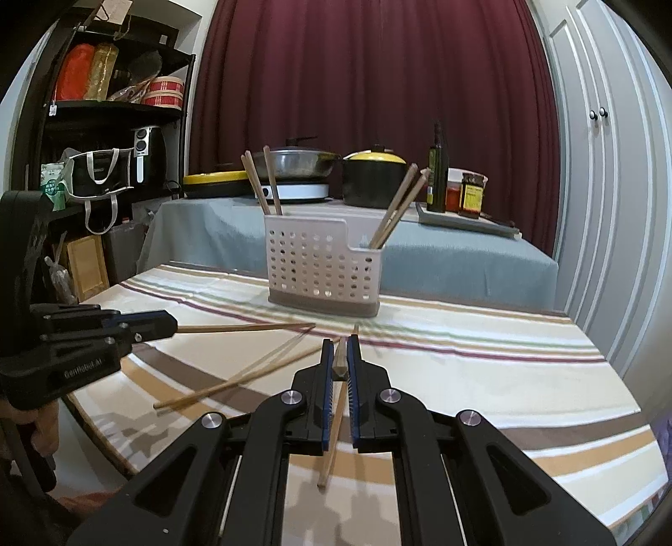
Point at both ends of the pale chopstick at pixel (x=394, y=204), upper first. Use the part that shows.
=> (x=416, y=164) and (x=372, y=244)
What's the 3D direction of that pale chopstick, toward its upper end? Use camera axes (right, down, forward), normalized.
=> x=0.26, y=-0.57, z=-0.78
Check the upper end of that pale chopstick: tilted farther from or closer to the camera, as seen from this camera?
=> Closer.
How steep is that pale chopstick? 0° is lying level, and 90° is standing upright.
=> 53°.
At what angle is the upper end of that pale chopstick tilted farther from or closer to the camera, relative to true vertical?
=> Closer by 31°.
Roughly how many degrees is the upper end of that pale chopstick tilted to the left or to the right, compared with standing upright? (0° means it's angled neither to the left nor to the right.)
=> Right by 24°.
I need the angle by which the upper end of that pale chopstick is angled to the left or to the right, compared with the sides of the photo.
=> Right by 29°.
